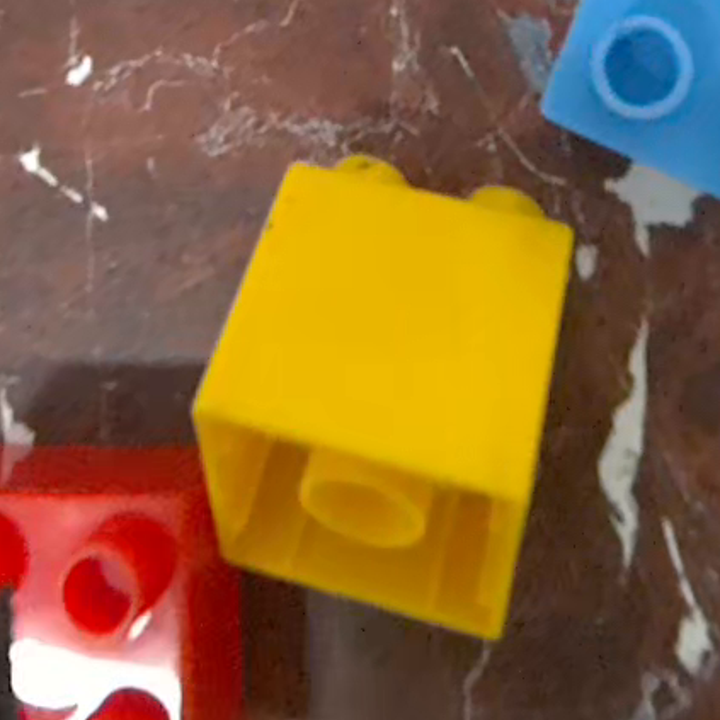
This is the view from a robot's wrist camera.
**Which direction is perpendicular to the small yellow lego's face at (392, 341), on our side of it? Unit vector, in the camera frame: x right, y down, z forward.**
x=-0.02, y=-0.50, z=-0.87

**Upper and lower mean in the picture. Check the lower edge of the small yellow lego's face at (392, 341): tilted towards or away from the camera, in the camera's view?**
towards

